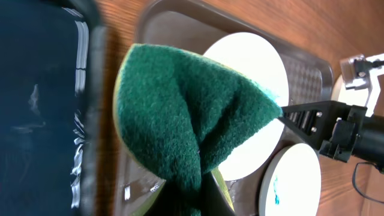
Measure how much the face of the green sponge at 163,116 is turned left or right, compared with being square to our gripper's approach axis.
right by 6°

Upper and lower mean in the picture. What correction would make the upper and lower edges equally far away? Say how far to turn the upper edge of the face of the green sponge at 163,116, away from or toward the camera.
turn it toward the camera by 7°

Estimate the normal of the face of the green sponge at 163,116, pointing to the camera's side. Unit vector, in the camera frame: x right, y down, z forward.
x=0.09, y=-0.16, z=-0.98

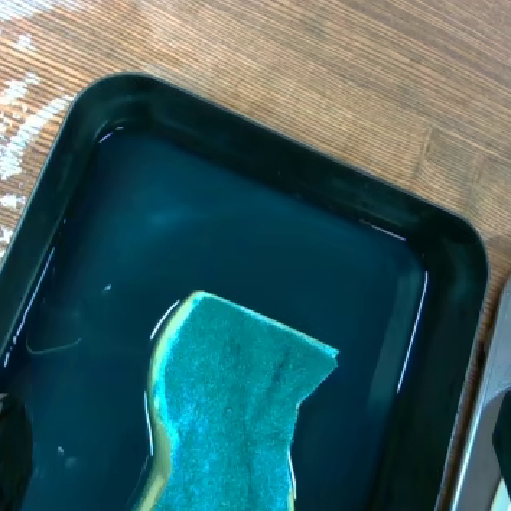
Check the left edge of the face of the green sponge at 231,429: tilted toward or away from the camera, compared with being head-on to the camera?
toward

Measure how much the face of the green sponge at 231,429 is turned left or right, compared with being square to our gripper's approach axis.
right by 23°

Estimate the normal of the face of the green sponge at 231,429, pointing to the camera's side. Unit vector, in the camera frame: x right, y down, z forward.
x=0.33, y=-0.08, z=-0.94

